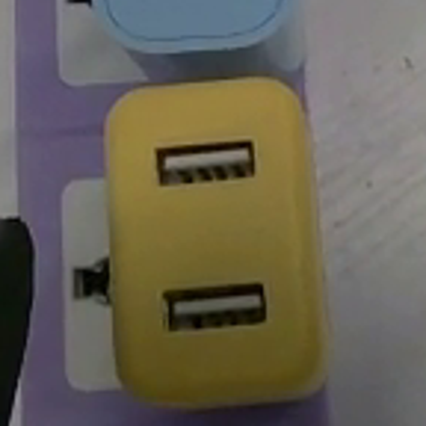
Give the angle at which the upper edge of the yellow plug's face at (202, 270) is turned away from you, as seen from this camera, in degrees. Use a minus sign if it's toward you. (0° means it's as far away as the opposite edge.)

1

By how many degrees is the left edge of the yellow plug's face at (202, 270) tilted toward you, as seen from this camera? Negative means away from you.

-9

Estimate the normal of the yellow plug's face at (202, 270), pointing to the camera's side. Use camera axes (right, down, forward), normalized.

(-0.14, -0.06, -0.99)

